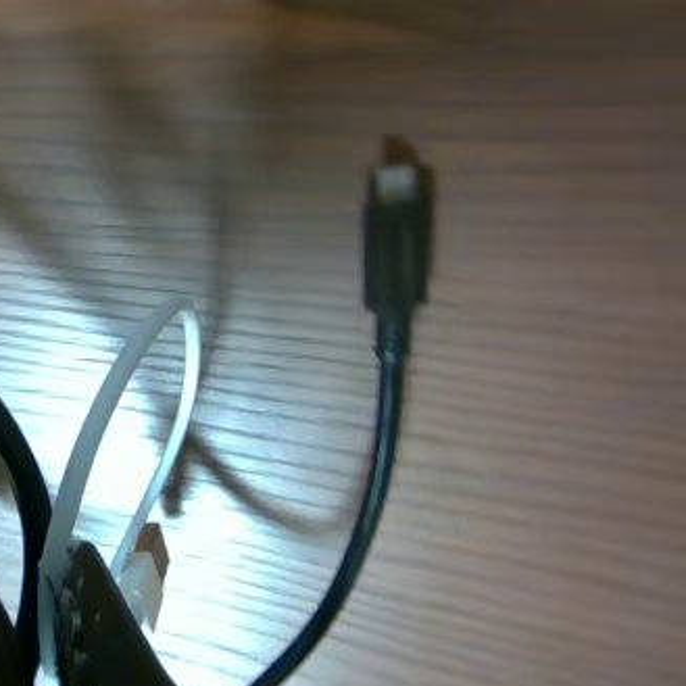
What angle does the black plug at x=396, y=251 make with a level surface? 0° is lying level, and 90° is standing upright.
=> 1 deg
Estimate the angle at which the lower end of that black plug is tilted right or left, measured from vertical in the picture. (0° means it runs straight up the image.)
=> 2 deg left
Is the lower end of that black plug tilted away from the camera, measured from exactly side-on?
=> yes
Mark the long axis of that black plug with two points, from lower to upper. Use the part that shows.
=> x=393, y=359 and x=399, y=137
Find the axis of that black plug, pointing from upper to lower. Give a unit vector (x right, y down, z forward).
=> x=0.00, y=0.93, z=0.36
